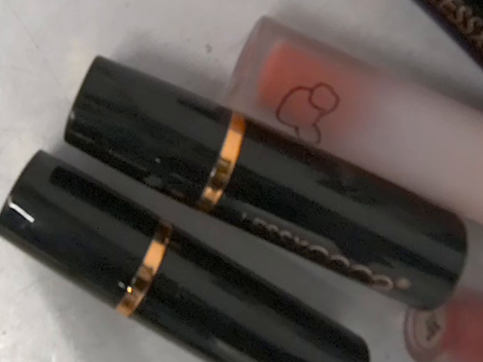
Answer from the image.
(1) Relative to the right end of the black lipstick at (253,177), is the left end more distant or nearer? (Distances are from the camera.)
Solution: nearer
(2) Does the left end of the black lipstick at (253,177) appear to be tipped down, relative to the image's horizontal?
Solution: no
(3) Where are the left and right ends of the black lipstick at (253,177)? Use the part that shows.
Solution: (78,93) and (459,276)
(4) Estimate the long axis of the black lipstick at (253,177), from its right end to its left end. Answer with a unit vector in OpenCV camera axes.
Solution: [-0.90, -0.40, -0.18]
